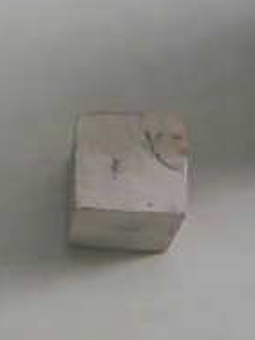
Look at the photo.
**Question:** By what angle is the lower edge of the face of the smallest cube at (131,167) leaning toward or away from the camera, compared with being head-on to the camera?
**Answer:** 26 degrees toward

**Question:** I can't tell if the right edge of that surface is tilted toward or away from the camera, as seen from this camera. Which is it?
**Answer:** away

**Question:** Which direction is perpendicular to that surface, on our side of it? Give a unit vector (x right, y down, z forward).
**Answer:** (0.13, -0.43, -0.89)

